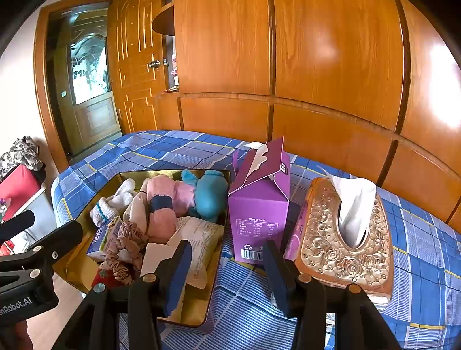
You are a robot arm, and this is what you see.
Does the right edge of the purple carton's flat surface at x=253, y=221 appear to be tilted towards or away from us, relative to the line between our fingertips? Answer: Towards us
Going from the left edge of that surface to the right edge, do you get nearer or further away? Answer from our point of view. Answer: Nearer
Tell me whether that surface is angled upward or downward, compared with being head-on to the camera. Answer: Downward
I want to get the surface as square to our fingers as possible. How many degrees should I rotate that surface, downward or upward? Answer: Turn it upward by 23°
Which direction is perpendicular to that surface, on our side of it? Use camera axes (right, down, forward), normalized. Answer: (-0.24, 0.49, -0.84)
